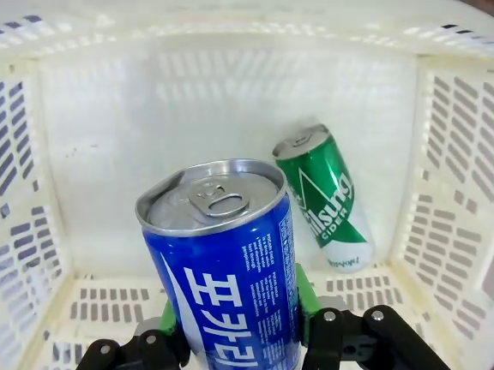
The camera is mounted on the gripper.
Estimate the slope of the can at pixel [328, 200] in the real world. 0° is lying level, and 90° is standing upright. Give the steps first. Ends: upper [298, 132]; lower [355, 270]
Axis, lower to upper (right, down, forward): (-0.45, -0.83, -0.32)
Up: (0.10, 0.35, -0.93)
Result: 2 degrees.
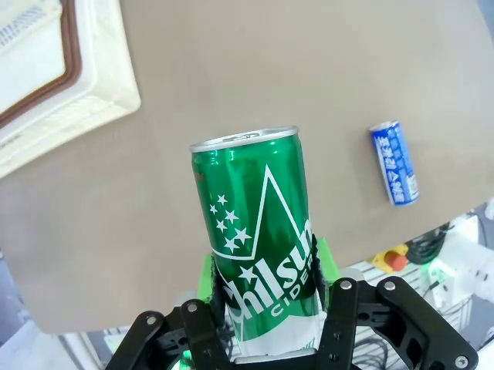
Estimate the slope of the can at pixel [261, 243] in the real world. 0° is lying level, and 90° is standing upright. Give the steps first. Ends: upper [244, 132]; lower [278, 354]
Axis, lower to upper (right, down, forward): (-0.15, -0.96, -0.22)
Up: (0.07, 0.11, -0.99)
Result: 6 degrees.
